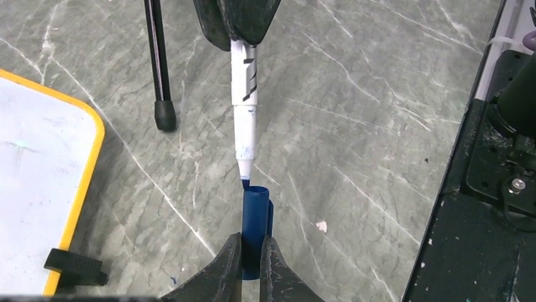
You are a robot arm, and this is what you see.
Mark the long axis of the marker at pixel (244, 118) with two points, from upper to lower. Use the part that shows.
(243, 40) and (245, 189)

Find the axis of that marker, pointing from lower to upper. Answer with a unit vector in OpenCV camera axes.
[0.01, -0.99, -0.17]

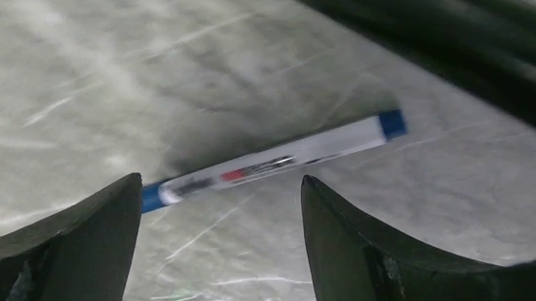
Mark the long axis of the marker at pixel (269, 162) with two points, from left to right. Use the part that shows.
(139, 199) and (405, 123)

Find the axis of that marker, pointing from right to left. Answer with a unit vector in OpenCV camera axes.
[-0.89, 0.27, 0.38]

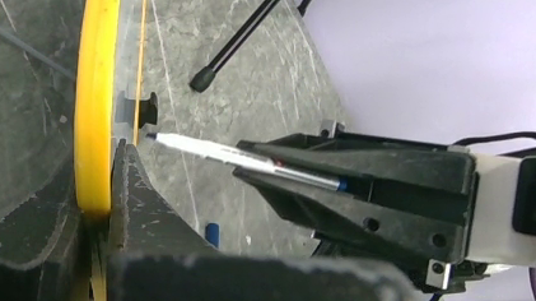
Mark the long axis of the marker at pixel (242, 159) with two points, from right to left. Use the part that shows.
(345, 188) and (148, 133)

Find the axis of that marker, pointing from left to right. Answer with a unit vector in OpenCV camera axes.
[0.82, 0.23, 0.52]

